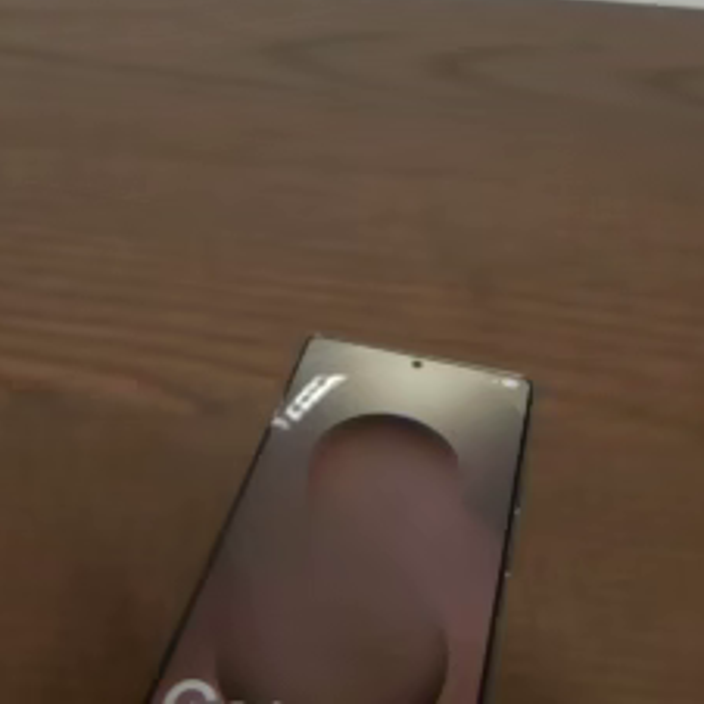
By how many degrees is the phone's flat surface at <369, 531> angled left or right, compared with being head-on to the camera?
4° right.
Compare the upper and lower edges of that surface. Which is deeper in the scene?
Upper.
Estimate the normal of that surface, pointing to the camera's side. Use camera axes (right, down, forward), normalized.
x=0.05, y=-0.67, z=-0.74
